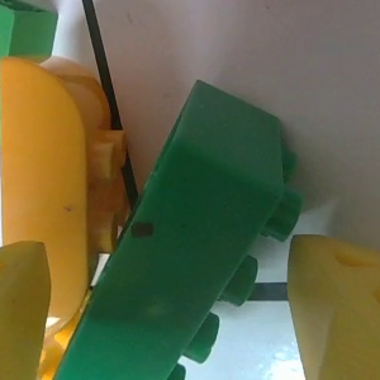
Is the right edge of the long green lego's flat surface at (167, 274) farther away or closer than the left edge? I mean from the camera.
Closer
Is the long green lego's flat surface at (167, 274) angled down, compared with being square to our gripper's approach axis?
Nope
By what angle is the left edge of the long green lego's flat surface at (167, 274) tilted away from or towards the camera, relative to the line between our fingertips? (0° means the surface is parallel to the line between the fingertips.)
Away by 12°
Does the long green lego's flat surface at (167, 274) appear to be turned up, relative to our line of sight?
Nope
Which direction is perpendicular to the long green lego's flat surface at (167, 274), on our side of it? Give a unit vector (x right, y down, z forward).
(-0.16, 0.48, -0.86)
